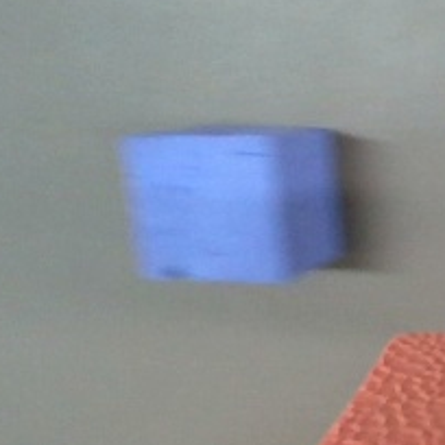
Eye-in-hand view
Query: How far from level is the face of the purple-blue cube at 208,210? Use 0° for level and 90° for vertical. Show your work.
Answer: Normal (right, down, forward): x=-0.45, y=0.17, z=-0.88
Up: x=-0.48, y=0.19, z=-0.86
Result: 2 degrees.
